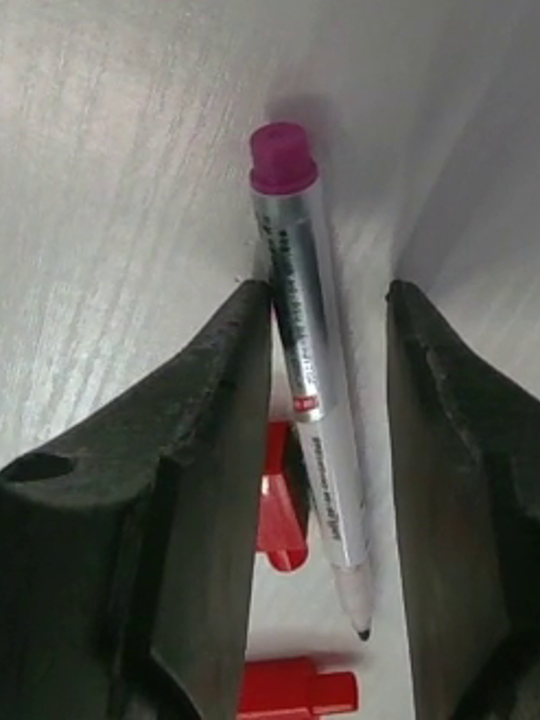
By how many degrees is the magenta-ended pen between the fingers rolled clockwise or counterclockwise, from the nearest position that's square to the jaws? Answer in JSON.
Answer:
{"direction": "counterclockwise", "degrees": 7}
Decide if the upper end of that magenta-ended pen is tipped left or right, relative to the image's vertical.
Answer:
Left.
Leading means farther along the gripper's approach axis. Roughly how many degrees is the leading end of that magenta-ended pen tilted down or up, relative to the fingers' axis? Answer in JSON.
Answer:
{"direction": "up", "degrees": 71}
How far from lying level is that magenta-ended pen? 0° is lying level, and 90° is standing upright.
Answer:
0°.
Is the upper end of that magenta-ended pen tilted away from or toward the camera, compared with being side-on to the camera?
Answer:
Toward.
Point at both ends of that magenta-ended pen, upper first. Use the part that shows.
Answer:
(277, 122) and (360, 638)
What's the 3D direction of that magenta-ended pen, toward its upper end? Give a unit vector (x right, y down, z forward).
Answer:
x=-0.15, y=-0.73, z=-0.67
